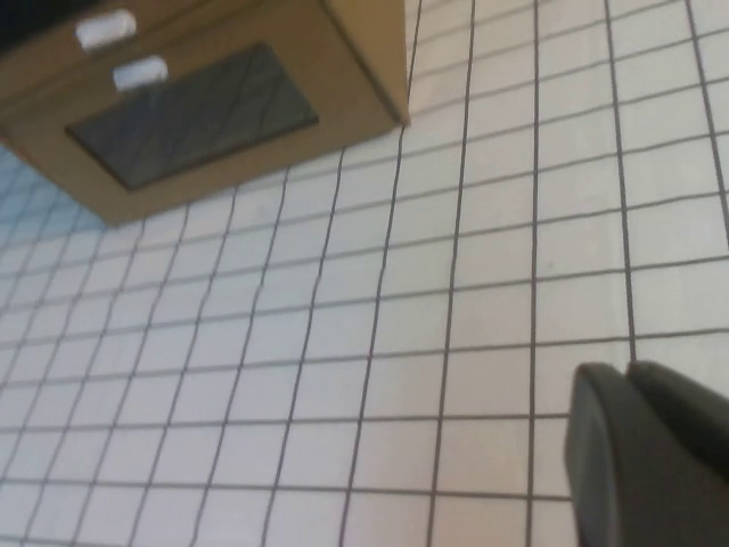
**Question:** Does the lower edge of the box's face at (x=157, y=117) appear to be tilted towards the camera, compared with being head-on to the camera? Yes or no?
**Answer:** No

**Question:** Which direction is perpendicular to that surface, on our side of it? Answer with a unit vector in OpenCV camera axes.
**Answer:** x=-0.05, y=0.81, z=-0.58

